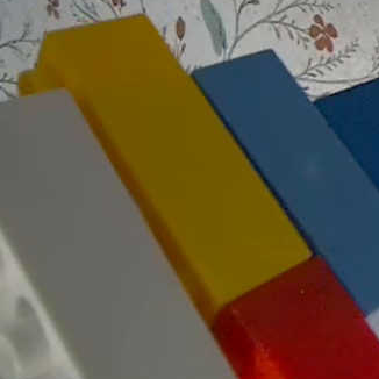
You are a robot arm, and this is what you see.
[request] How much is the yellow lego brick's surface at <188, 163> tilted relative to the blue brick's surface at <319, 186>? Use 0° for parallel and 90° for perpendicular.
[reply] 3°
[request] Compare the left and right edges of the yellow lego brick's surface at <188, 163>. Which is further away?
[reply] the right edge
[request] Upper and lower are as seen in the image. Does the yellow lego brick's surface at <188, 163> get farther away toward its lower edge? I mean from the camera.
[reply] no
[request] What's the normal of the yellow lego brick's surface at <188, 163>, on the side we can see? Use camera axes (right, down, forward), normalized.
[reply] (0.22, -0.44, -0.87)
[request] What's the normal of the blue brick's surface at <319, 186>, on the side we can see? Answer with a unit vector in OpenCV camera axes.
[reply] (0.27, -0.45, -0.85)
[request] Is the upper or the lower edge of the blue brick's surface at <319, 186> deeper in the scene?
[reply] the upper edge
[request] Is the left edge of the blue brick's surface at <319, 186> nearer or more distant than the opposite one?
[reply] nearer
